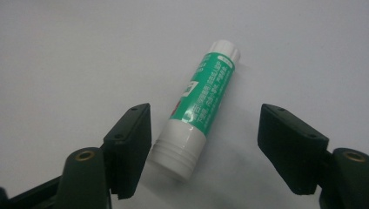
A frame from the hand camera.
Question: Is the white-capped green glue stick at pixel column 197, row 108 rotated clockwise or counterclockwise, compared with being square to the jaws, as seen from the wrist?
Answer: CW

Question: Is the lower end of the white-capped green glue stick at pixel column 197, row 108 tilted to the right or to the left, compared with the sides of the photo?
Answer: left

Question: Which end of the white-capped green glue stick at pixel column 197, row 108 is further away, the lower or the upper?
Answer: upper

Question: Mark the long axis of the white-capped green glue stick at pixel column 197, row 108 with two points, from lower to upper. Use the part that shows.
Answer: column 165, row 173 and column 230, row 42

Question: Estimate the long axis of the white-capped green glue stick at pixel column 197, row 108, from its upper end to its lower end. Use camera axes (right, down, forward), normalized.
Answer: (-0.43, 0.79, -0.43)

